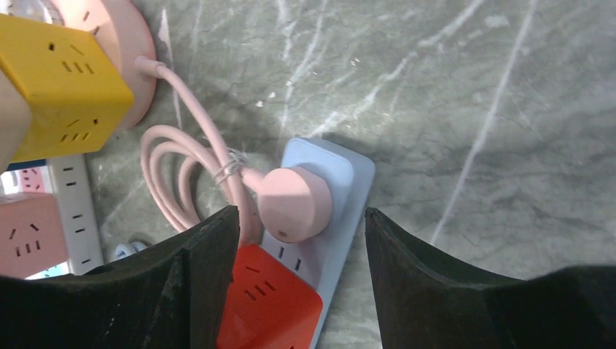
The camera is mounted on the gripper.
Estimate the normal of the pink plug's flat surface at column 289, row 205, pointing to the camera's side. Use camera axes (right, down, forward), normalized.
x=-0.50, y=0.10, z=-0.86
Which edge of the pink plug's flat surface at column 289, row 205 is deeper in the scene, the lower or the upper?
The lower edge.
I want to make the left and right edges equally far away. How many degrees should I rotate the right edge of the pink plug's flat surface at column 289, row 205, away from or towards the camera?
Turn it 34 deg away from the camera.
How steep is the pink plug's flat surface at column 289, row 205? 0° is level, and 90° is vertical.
7 deg.
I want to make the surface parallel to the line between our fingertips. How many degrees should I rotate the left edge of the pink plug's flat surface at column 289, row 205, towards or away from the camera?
Turn it 29 deg towards the camera.
